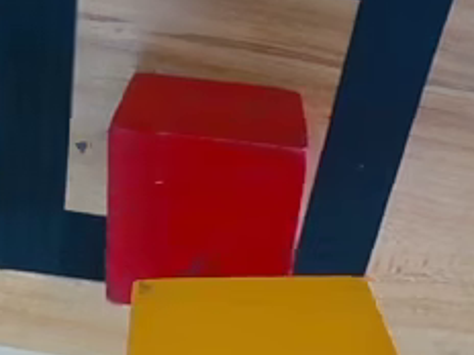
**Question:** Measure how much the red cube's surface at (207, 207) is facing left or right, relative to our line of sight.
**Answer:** 3 degrees left

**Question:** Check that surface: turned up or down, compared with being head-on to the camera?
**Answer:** down

